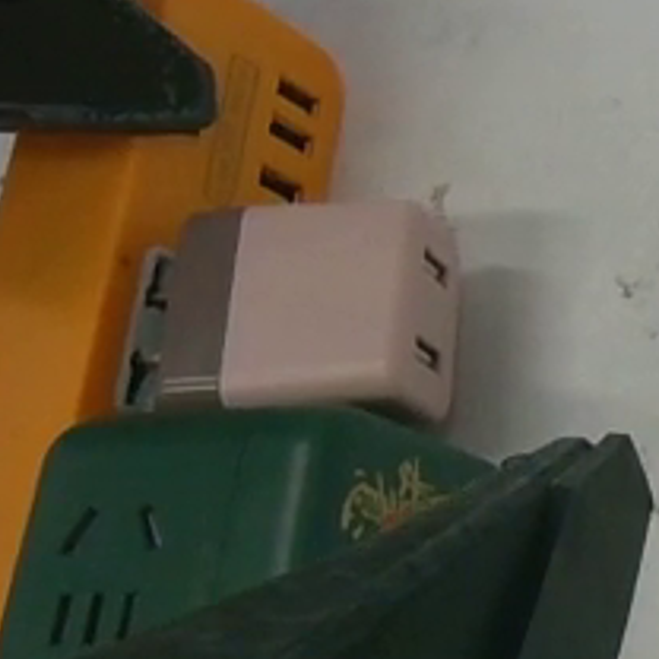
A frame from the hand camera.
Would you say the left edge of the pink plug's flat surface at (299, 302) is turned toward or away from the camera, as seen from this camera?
Away.
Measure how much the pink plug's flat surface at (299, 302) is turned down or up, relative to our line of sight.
25° up.
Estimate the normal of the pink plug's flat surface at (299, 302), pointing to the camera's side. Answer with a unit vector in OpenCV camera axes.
x=-0.40, y=-0.37, z=-0.84
